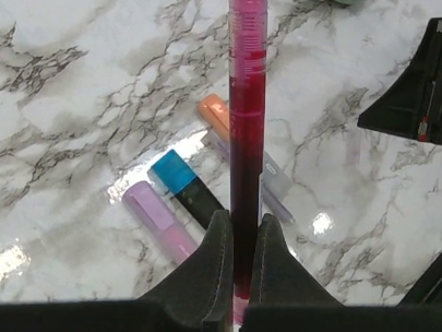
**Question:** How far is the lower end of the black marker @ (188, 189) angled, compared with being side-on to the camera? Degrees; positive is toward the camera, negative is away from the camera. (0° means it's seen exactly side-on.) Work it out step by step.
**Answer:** Ends: lower (214, 222); upper (162, 156)
Axis, upper to lower (right, down, forward): [0.61, 0.79, 0.06]
Result: -3

